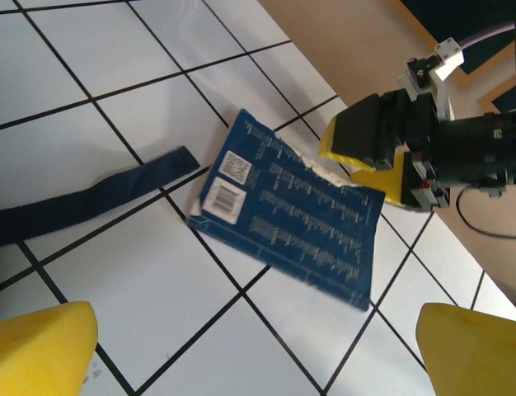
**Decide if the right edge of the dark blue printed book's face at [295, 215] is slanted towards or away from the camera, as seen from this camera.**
Away from the camera.

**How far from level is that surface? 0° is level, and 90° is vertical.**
6 degrees.

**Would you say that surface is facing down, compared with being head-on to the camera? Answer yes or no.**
No.

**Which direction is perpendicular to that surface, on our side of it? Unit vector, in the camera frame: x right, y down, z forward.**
x=0.45, y=-0.34, z=-0.82

